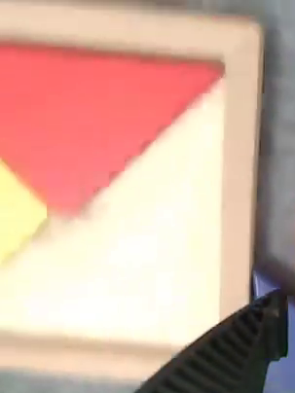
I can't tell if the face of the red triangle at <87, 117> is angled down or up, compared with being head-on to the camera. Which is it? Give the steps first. Normal (right, down, forward): (-0.35, 0.31, -0.88)
Result: Down
